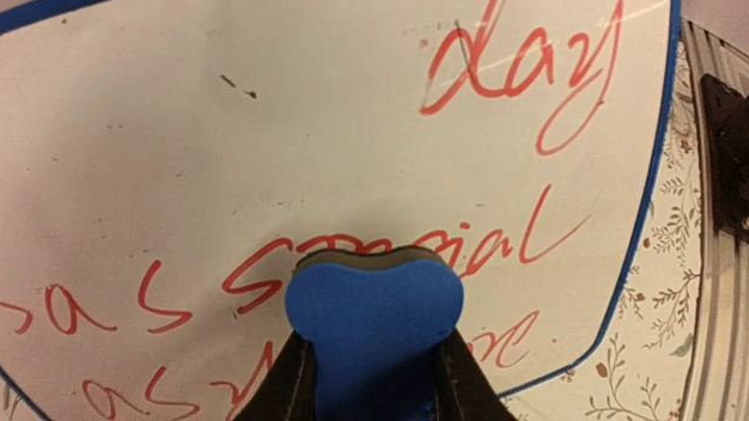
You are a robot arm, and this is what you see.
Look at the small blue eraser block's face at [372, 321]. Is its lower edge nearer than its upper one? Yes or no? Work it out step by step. Normal (right, down, forward): x=0.07, y=0.15, z=-0.99
Result: No.
